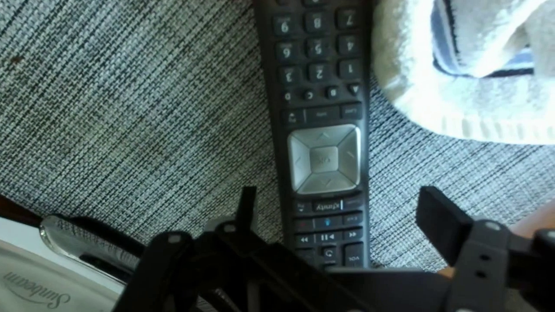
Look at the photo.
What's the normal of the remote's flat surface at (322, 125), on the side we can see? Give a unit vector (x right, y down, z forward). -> x=0.00, y=0.37, z=-0.93
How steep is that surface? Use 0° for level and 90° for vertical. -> 2 degrees
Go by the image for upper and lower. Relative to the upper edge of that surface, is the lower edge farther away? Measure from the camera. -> yes
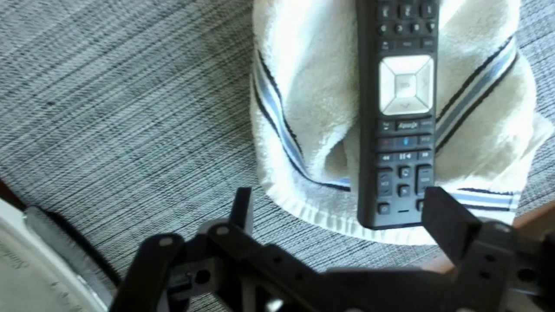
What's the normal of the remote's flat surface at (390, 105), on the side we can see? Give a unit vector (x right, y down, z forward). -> x=0.01, y=0.20, z=-0.98
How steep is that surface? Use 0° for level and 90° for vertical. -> 3 degrees
